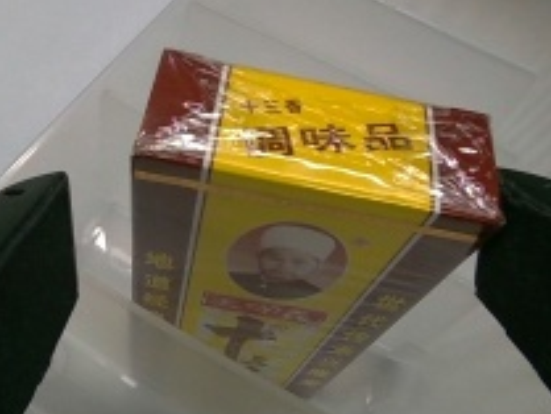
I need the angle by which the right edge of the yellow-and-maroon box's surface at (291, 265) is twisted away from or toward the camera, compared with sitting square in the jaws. Toward by 6°.
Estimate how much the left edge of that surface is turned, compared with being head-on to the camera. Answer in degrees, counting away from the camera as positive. 5
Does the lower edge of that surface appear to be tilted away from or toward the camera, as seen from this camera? Away.
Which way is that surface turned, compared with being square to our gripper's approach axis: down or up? Down.
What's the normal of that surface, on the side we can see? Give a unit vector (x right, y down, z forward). x=-0.05, y=0.85, z=-0.53
